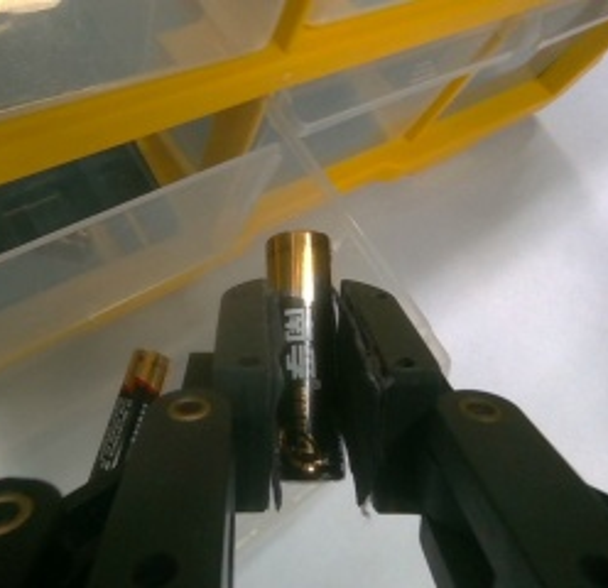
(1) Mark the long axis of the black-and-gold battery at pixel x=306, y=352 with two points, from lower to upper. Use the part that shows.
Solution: x=311, y=479 and x=301, y=232
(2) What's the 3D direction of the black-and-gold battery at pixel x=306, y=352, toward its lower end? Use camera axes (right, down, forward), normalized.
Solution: [0.04, 0.99, -0.12]
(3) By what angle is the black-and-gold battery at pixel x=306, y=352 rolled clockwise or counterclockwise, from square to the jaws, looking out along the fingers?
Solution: CCW by 2°
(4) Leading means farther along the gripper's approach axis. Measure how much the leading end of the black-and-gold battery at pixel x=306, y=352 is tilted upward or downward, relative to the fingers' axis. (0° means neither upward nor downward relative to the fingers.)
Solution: up by 65°
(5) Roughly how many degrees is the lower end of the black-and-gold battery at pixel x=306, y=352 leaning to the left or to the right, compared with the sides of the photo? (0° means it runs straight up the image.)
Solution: right by 2°
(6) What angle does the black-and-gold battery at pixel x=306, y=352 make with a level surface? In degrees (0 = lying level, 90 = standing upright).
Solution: 14°
